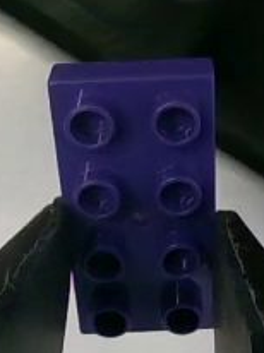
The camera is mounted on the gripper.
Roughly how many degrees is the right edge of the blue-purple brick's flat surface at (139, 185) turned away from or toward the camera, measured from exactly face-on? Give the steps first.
Normal (right, down, forward): (-0.07, 0.45, -0.89)
Result: toward the camera by 4 degrees
